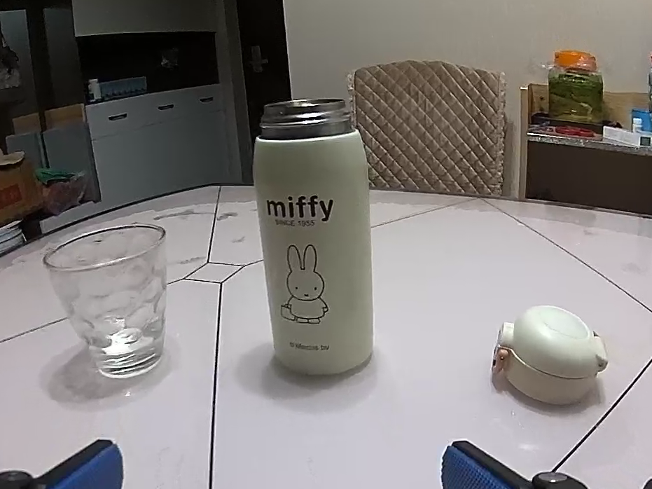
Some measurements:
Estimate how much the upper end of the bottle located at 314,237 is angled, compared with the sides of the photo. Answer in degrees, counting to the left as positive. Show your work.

Ends: upper 302,100; lower 324,374
Result: 5

